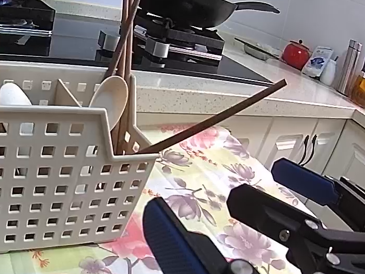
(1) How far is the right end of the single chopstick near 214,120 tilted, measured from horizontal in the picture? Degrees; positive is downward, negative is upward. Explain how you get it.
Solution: Ends: right 286,81; left 139,156
Result: -27
